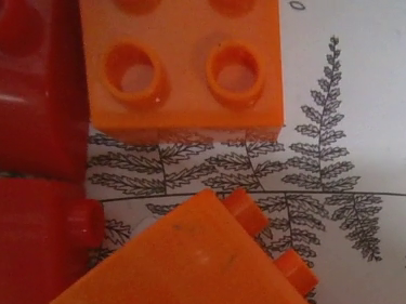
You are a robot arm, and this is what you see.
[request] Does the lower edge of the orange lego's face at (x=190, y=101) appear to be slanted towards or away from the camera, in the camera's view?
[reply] Towards the camera
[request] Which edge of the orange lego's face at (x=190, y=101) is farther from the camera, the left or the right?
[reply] The left edge
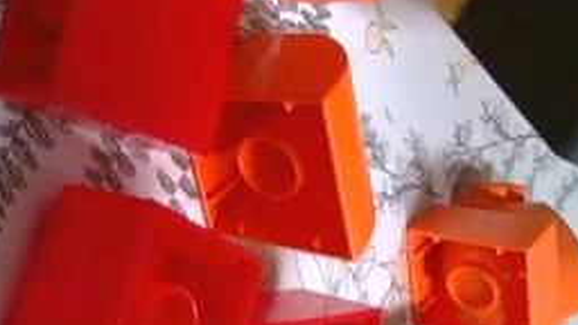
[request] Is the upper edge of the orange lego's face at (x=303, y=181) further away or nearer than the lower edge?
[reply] Nearer
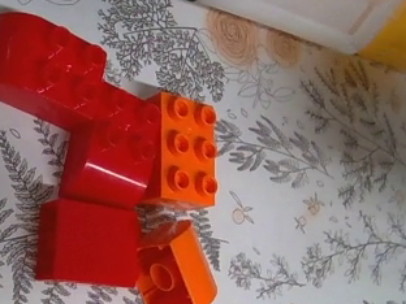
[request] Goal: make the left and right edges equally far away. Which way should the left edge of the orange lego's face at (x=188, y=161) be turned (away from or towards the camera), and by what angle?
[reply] Turn it 44 deg away from the camera
